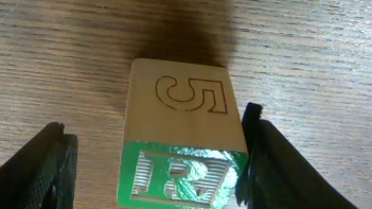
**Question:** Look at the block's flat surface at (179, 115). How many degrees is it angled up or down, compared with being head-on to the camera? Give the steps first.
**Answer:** Normal (right, down, forward): (0.16, -0.68, -0.71)
Result: 42° up

